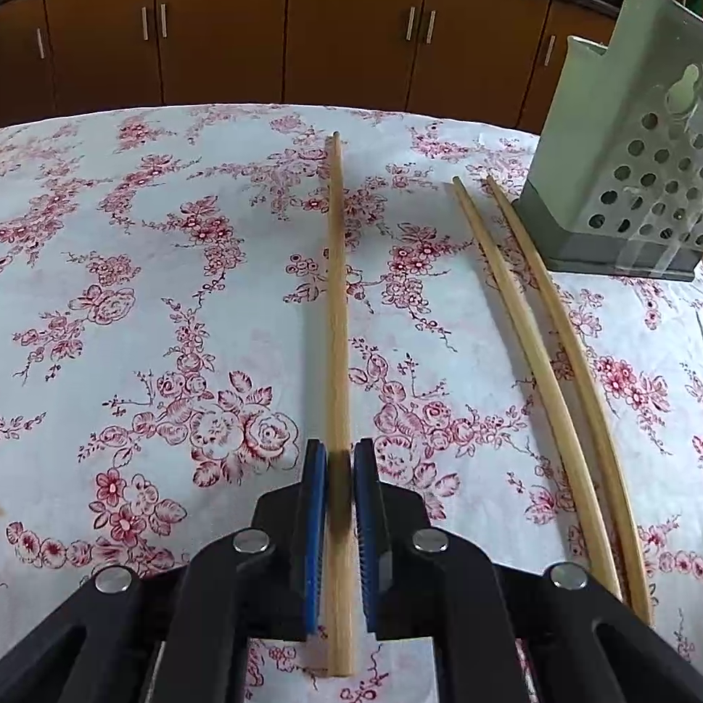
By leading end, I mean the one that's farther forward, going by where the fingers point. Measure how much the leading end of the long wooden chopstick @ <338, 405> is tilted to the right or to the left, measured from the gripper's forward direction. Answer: 1° left
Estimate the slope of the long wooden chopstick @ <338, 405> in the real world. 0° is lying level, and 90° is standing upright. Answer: 0°
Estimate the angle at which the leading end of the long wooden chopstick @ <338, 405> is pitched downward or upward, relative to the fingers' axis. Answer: 36° up
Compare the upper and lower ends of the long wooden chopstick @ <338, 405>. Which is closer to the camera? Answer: Lower
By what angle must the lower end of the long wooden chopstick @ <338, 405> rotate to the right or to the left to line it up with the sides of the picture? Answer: Turn it 1° left
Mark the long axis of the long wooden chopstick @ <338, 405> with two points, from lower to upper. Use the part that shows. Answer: <341, 676> and <335, 132>
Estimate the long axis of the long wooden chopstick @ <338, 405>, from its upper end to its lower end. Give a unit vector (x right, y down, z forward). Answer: x=0.03, y=0.80, z=-0.60
